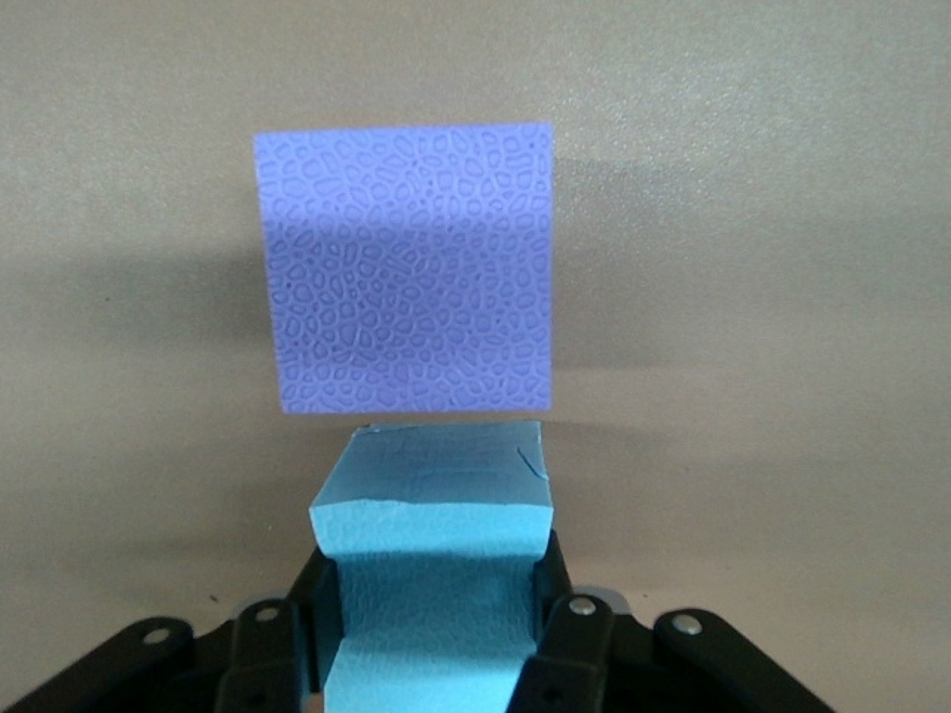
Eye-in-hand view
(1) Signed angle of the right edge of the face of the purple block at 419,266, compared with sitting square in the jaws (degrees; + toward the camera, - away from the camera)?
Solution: 1
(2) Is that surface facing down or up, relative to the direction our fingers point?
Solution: Down
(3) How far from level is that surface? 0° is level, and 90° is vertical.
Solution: 2°
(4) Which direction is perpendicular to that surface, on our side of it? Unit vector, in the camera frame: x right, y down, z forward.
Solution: [-0.02, 0.26, -0.96]
